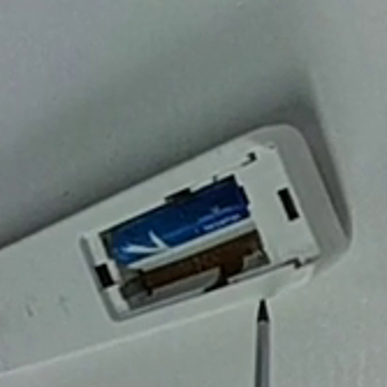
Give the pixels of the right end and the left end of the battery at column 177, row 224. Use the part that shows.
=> column 246, row 195 and column 108, row 252
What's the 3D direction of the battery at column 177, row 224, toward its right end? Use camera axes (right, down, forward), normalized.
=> (0.79, -0.34, -0.51)
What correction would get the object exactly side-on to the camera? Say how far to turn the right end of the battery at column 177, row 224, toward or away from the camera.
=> turn it 33 degrees away from the camera
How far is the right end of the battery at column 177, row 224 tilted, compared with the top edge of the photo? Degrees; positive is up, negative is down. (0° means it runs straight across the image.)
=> 22
